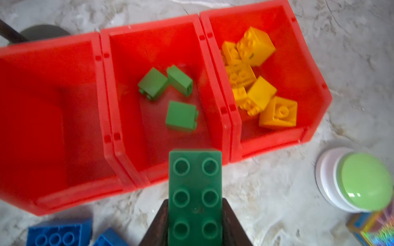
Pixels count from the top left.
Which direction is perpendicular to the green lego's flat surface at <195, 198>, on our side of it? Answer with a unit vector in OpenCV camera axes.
x=0.04, y=-0.17, z=-0.98

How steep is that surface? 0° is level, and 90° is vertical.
4 degrees

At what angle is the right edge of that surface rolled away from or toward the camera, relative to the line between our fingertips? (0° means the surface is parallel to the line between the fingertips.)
0 degrees

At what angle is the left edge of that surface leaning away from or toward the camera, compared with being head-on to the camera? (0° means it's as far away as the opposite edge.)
toward the camera by 2 degrees

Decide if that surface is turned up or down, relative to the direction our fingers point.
up

